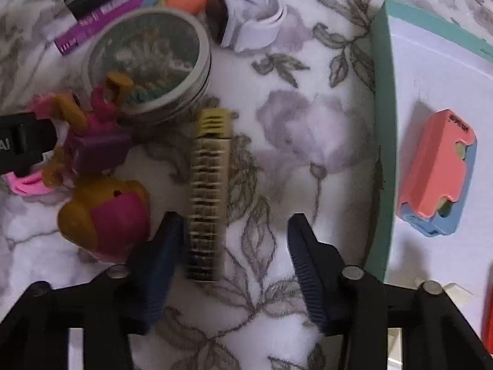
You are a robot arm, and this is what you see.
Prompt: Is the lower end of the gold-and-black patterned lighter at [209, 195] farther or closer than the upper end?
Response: Closer

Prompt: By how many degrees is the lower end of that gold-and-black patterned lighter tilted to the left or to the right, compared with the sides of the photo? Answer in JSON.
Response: {"direction": "left", "degrees": 2}

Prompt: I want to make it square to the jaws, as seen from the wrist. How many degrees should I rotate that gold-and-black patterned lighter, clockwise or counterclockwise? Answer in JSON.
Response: {"turn": "CCW", "degrees": 1}

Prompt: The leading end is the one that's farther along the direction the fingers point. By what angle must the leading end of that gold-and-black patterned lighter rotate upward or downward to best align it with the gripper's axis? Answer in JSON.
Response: {"turn": "down", "degrees": 55}

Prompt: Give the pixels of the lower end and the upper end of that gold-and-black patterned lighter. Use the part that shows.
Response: [207, 281] and [212, 108]

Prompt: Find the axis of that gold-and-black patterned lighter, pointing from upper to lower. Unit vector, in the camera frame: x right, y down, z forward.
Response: [0.00, 0.98, -0.20]

